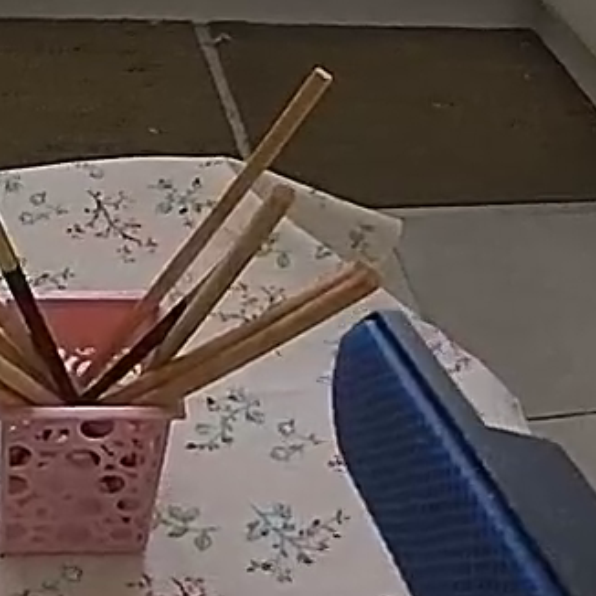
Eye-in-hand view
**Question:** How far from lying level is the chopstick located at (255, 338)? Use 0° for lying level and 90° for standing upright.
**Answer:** 54°

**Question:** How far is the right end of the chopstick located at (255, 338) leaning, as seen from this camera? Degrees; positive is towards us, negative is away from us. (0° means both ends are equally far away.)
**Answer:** 44

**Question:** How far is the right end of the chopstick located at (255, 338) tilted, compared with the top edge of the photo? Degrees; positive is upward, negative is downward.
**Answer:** 28

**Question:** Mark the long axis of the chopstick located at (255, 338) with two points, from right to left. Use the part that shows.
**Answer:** (377, 271) and (130, 402)

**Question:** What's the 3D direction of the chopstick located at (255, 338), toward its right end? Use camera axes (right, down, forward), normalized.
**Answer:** (0.67, -0.36, -0.65)

